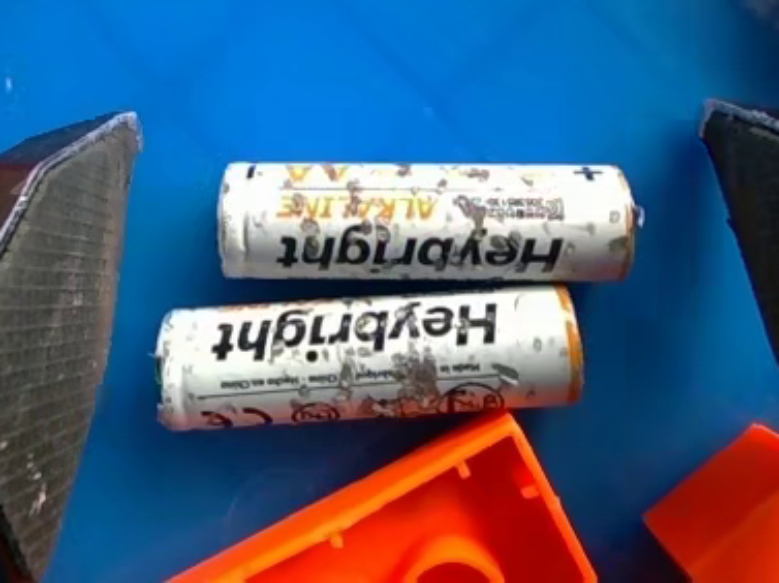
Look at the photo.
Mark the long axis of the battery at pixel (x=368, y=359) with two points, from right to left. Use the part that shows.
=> (x=581, y=341) and (x=156, y=376)
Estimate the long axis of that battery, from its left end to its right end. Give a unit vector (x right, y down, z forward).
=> x=1.00, y=-0.08, z=0.02
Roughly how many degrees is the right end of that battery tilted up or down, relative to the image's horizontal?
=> Up by 5°
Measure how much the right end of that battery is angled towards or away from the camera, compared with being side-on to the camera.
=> 0°
